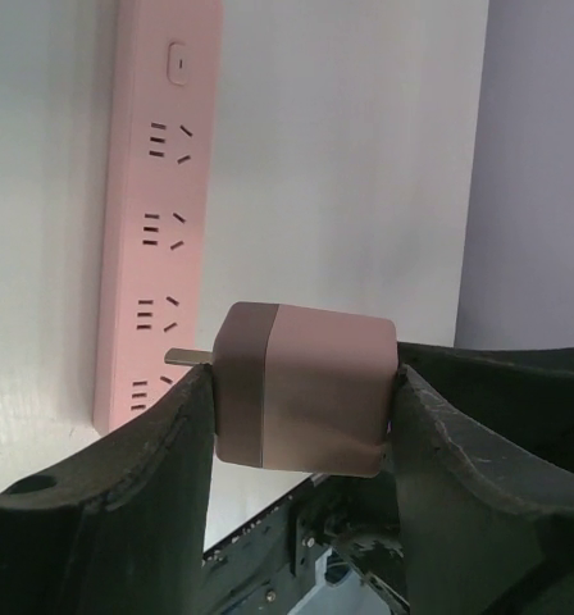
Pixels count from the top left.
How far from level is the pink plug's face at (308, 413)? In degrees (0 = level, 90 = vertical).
55 deg
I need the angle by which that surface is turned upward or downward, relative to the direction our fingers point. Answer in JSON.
{"direction": "up", "degrees": 32}
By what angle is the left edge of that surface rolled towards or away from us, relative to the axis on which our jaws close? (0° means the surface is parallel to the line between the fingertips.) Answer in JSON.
{"direction": "away", "degrees": 2}
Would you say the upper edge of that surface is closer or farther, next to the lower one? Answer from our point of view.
Closer
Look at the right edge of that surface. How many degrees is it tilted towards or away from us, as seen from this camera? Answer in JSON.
{"direction": "towards", "degrees": 2}
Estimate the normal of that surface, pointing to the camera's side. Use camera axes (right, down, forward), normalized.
(-0.07, 0.31, -0.95)
